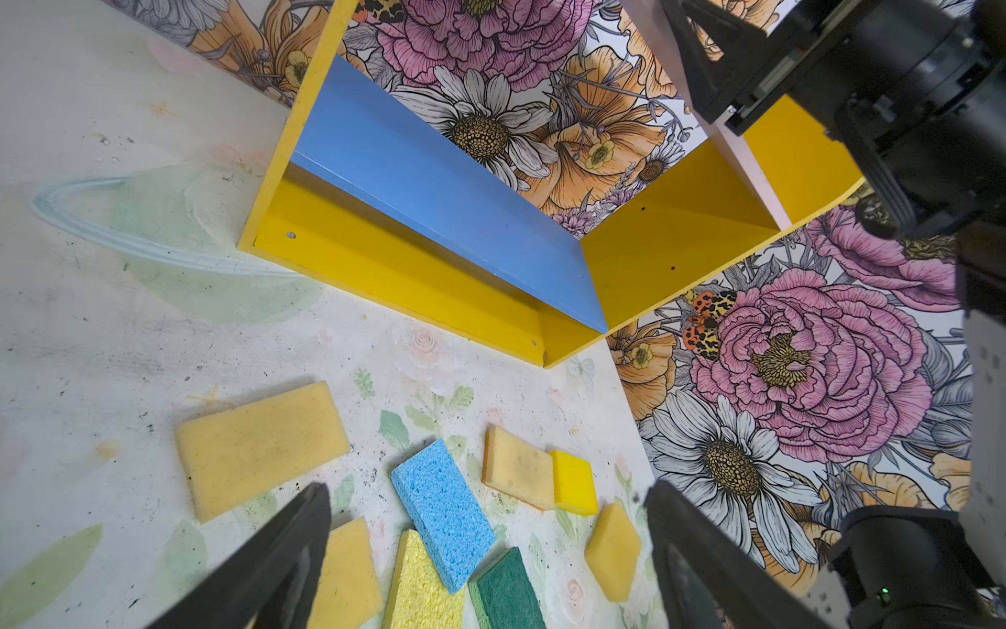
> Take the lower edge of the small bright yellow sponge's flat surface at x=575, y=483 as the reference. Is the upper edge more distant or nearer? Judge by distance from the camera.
More distant
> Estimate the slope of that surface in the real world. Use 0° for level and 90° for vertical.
3 degrees
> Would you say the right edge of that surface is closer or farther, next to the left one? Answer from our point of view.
Farther
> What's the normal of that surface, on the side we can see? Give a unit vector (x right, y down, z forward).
x=0.66, y=-0.46, z=-0.60
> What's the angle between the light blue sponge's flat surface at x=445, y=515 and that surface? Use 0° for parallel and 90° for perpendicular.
10 degrees
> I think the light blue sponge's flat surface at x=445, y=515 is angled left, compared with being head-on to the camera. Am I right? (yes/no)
No
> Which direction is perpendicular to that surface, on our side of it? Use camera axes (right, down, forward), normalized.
x=0.67, y=-0.58, z=-0.46
